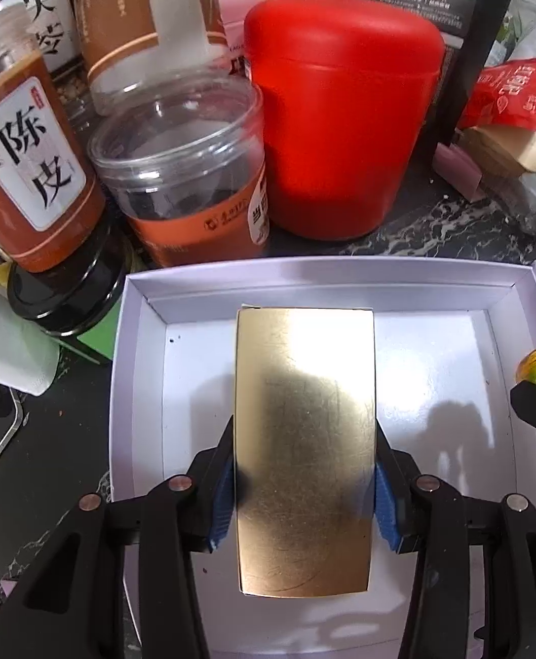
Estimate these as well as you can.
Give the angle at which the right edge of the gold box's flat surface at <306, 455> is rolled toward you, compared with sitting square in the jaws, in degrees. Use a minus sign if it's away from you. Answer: -1
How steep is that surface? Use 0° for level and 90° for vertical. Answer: 9 degrees
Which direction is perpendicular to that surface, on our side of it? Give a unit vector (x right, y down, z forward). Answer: [-0.06, -0.23, -0.97]
